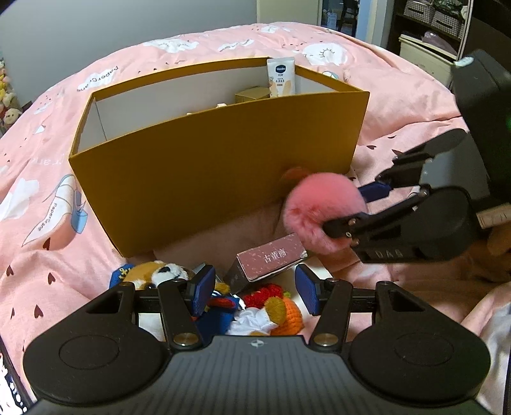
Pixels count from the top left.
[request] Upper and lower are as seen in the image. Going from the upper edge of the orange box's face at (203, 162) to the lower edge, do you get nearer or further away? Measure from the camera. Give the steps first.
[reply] Normal (right, down, forward): [0.50, 0.62, -0.61]
Result: Further away.
